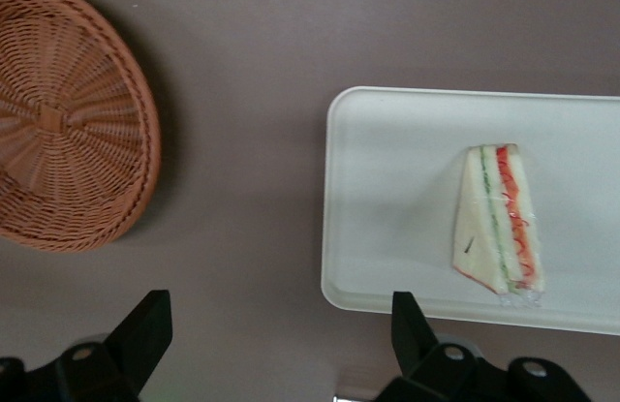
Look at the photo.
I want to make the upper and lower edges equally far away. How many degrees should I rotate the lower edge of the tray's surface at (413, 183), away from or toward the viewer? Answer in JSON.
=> {"turn": "toward", "degrees": 19}
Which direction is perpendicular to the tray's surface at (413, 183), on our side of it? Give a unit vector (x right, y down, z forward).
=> x=-0.13, y=0.37, z=-0.92
